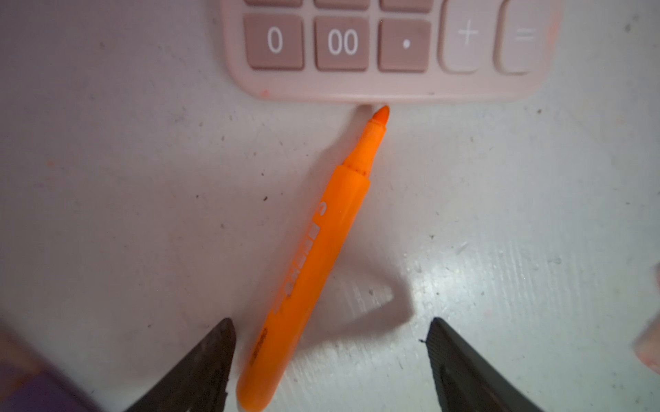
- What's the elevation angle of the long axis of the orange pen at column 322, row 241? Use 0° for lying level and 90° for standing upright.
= 6°
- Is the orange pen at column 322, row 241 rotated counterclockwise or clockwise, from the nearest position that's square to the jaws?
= Clockwise
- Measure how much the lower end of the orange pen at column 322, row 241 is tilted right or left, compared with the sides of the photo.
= Left by 24°
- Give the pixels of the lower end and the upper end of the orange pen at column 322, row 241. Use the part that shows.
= column 246, row 410 and column 384, row 105
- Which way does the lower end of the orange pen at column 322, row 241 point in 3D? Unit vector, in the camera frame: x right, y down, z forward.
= [-0.44, 0.90, 0.00]
